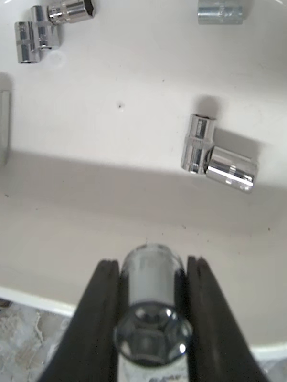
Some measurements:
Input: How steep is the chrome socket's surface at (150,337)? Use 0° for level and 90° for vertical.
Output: 17 deg
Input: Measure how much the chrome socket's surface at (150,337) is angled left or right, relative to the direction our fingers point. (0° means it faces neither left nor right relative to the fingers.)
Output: 1 deg left
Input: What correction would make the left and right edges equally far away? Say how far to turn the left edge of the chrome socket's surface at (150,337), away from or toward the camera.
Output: Turn it 2 deg toward the camera
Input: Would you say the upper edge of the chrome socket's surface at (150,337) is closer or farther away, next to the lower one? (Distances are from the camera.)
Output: Closer
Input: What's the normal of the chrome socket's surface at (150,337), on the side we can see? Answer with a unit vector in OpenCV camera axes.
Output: x=-0.05, y=0.13, z=-0.99
